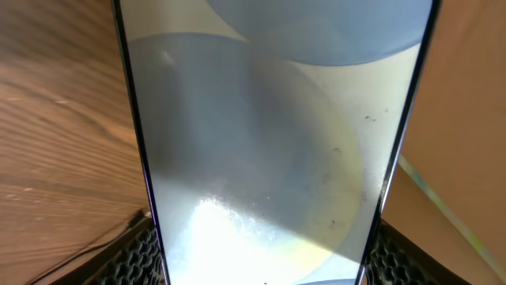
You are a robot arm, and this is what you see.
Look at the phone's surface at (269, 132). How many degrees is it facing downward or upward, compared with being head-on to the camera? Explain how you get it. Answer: Normal (right, down, forward): x=-0.04, y=0.41, z=-0.91
Result: 22 deg downward
